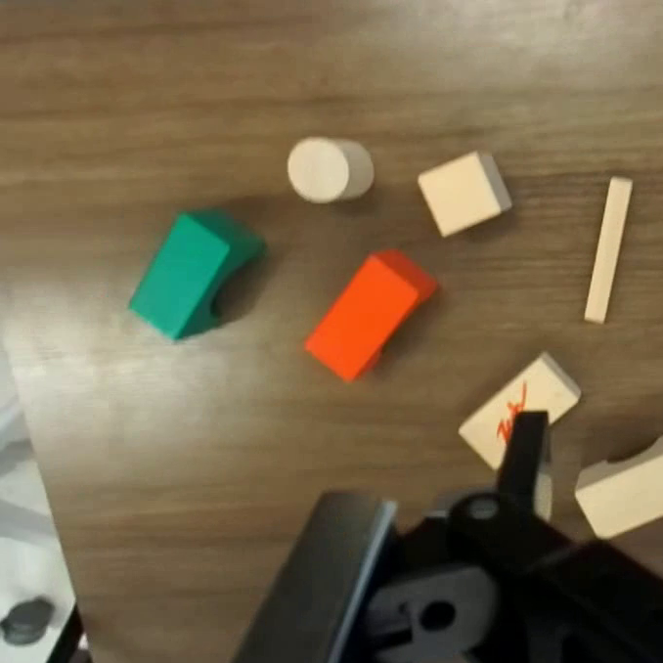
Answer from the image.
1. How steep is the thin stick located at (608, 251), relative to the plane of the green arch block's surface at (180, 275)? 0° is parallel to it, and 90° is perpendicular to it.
1°
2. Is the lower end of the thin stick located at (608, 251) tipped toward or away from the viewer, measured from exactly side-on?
away
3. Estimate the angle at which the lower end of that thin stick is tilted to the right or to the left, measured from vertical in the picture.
11° left
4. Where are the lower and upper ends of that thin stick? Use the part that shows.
(593, 322) and (622, 177)
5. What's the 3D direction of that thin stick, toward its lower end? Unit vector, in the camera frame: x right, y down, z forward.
(-0.09, 0.95, 0.31)
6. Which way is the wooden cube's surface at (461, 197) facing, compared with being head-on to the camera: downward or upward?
down
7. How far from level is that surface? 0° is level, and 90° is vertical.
15°
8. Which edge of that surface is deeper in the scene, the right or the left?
left
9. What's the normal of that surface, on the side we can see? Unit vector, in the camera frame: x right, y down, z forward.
(-0.40, 0.46, -0.79)
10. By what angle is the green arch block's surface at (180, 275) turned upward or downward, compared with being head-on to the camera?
11° down
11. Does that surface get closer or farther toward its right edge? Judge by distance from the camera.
closer
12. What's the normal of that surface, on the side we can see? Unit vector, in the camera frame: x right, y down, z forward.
(-0.49, 0.21, -0.85)
